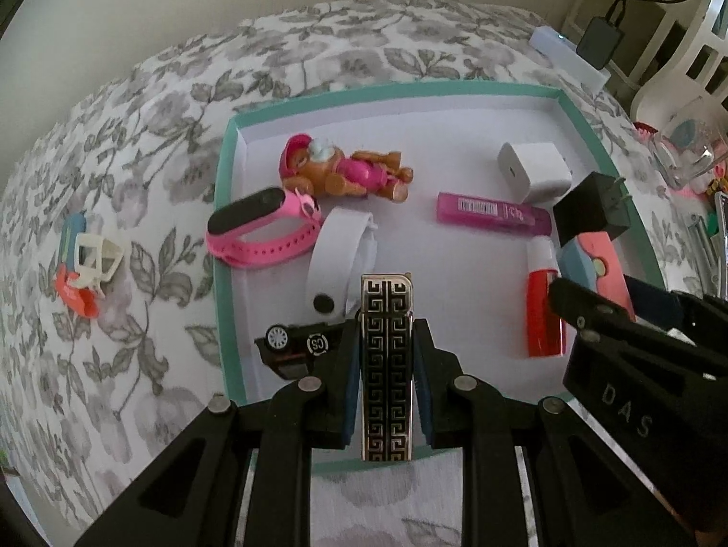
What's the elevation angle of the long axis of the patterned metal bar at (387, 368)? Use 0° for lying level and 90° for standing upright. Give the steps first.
Ends: lower (386, 461); upper (388, 274)
Axis, upper to lower (right, down, forward): x=-0.02, y=0.99, z=-0.15
Up: x=-0.04, y=-0.28, z=-0.96
Result: 7°

